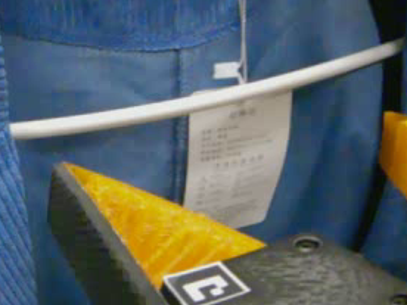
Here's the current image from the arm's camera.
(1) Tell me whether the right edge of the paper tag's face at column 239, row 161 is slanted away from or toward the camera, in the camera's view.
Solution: away
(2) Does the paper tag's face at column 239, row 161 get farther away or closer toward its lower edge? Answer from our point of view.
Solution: farther away
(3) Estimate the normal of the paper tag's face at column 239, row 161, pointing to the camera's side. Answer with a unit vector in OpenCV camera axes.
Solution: x=0.38, y=0.41, z=-0.83
